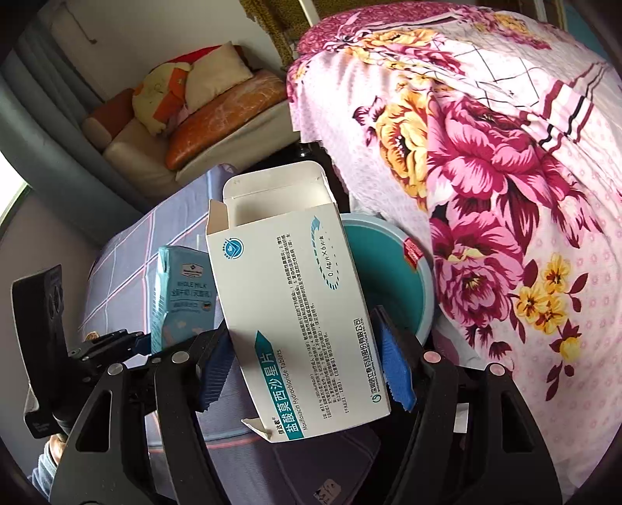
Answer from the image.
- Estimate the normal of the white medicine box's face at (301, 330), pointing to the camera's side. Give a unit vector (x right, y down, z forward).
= x=0.03, y=-0.13, z=-0.99
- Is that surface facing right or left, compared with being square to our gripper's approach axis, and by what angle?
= 1 degree right
